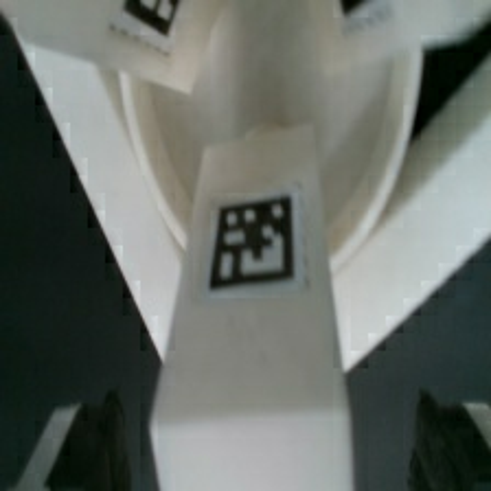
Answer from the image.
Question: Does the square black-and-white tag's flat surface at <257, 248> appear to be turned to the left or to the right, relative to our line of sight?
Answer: left

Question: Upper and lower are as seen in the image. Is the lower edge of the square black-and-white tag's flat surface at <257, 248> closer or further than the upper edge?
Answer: closer

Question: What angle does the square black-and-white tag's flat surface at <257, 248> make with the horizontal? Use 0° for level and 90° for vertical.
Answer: 73 degrees

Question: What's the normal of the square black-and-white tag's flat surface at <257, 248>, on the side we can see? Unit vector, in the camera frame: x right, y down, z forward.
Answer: [-0.19, -0.82, -0.54]

